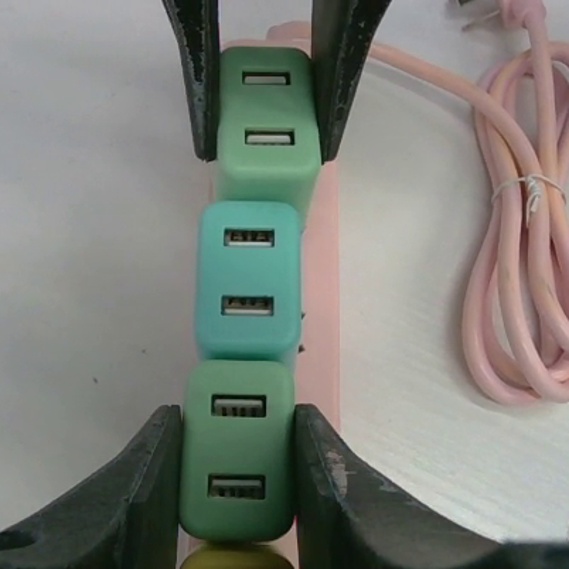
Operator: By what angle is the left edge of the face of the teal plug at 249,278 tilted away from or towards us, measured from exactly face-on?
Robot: 0°
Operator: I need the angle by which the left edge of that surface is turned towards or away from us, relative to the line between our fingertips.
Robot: 0°
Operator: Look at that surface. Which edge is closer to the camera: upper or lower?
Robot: The lower edge
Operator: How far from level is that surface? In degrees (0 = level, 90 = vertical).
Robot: 6°
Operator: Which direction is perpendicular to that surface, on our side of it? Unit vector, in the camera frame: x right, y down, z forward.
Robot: x=0.06, y=-0.39, z=-0.92
